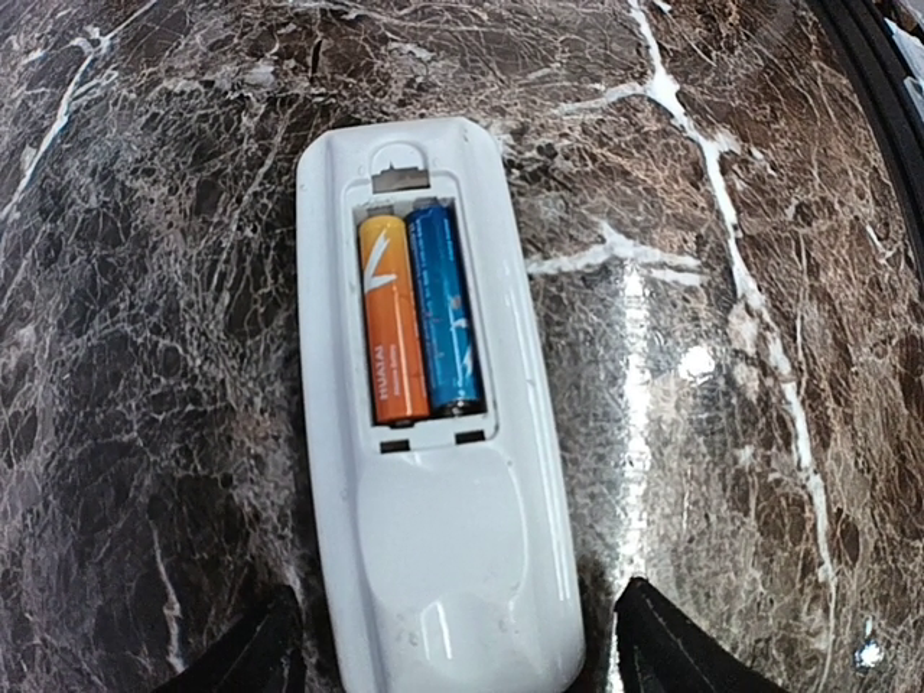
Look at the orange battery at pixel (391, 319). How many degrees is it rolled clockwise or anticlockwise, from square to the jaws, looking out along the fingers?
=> 8° anticlockwise.
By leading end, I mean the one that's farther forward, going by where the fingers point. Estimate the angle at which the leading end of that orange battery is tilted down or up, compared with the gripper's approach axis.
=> 52° up.
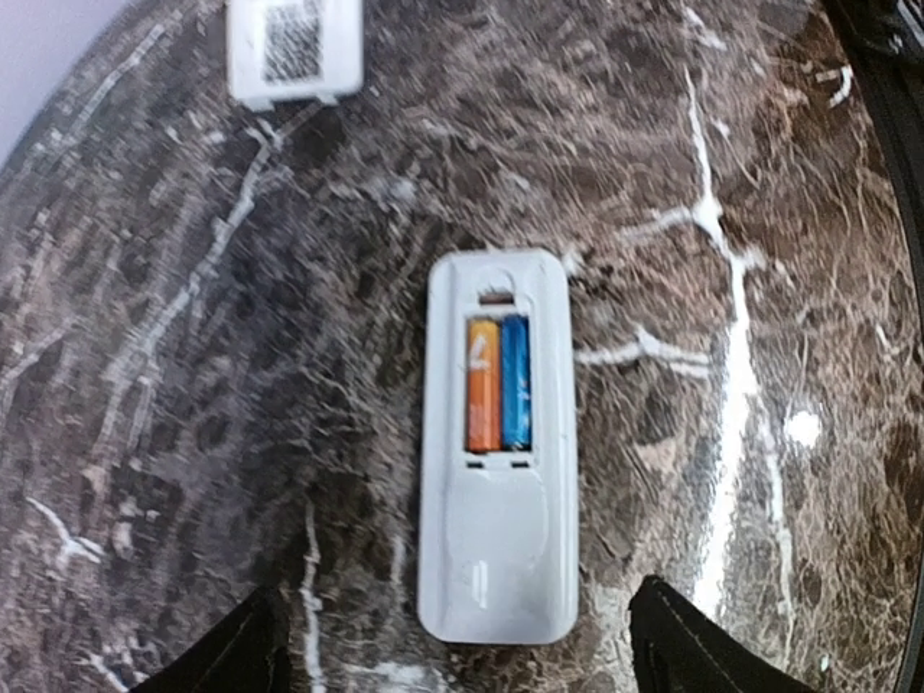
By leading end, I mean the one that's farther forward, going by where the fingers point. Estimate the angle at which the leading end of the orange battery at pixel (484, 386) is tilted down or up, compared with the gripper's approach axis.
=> 47° up.
